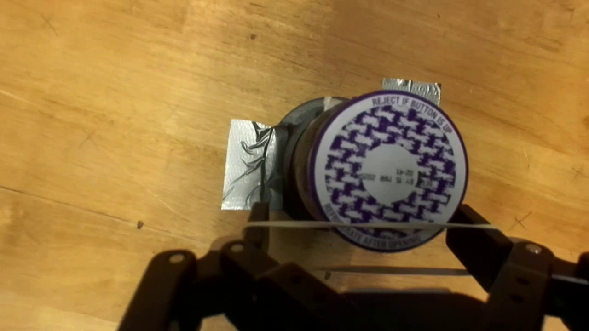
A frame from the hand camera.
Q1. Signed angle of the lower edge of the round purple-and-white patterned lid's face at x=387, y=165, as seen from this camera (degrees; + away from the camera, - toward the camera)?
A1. 3

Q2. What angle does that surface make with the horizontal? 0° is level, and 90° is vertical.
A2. 1 deg

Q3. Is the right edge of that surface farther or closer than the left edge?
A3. Farther

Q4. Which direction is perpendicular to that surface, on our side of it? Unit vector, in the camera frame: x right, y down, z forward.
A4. x=0.07, y=0.06, z=-1.00

